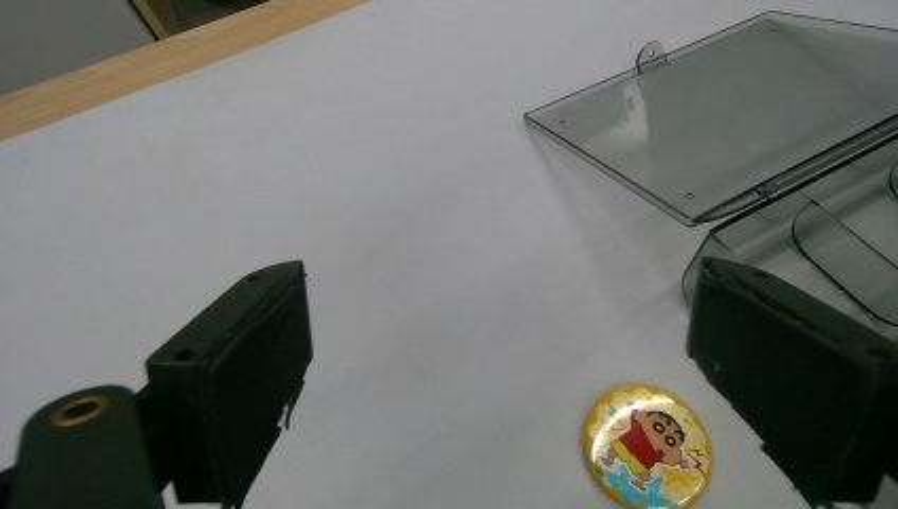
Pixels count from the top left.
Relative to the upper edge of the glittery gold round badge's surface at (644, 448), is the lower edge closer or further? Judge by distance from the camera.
closer
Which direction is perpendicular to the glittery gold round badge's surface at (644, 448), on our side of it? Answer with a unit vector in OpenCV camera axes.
[-0.11, -0.50, -0.86]
